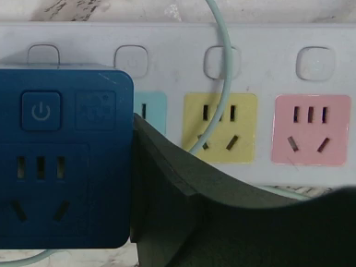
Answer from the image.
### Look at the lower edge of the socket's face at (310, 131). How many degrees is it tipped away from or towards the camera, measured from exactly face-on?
Away by 15 degrees

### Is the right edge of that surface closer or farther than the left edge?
Farther

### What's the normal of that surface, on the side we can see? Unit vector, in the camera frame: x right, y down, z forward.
(0.19, 0.25, -0.95)

